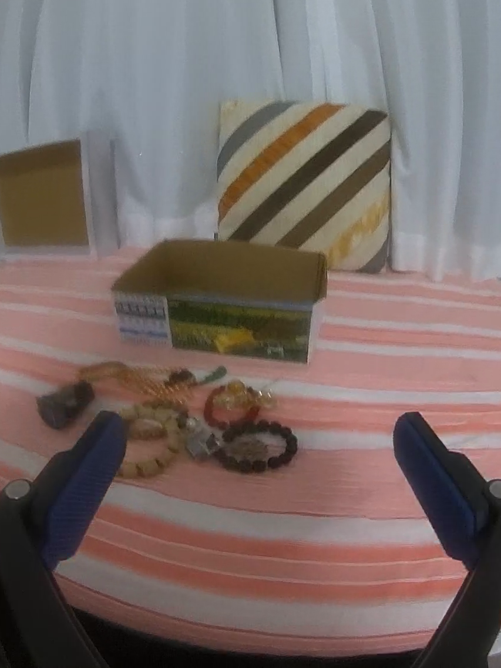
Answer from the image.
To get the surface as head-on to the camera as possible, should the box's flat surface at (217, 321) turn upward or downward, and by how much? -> turn it 30° up
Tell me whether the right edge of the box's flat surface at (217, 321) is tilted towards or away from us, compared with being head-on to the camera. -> towards
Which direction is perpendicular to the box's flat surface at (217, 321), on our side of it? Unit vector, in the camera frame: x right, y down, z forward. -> x=-0.18, y=0.52, z=-0.84
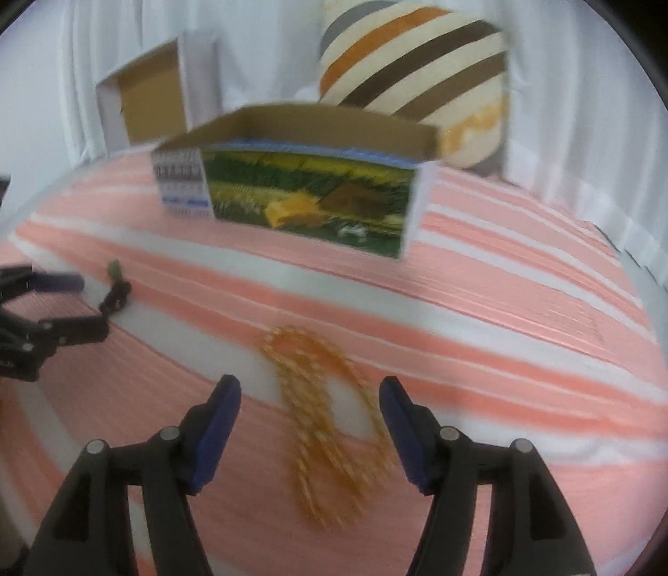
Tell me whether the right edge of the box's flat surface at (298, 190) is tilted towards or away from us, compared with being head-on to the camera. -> towards
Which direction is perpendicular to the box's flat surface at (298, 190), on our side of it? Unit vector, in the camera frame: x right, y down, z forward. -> x=-0.32, y=0.66, z=-0.68
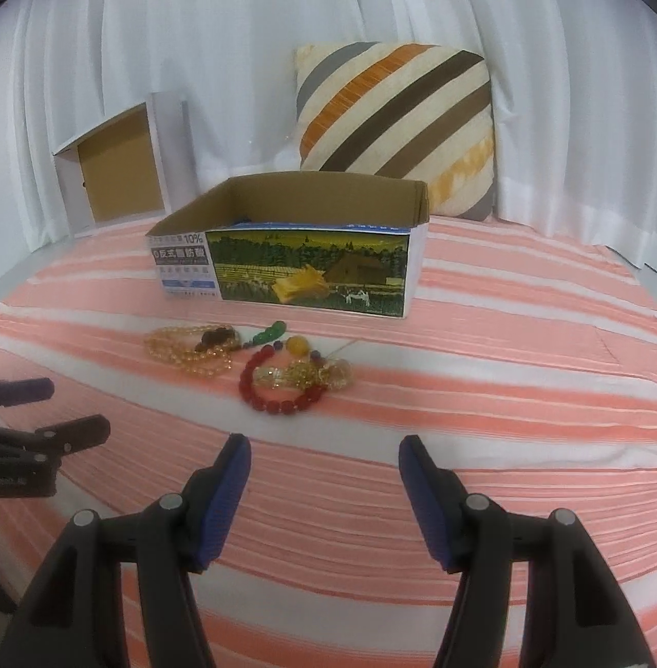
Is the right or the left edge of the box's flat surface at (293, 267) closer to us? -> right
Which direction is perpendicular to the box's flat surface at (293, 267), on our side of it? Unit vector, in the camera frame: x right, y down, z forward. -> x=-0.24, y=0.63, z=-0.74
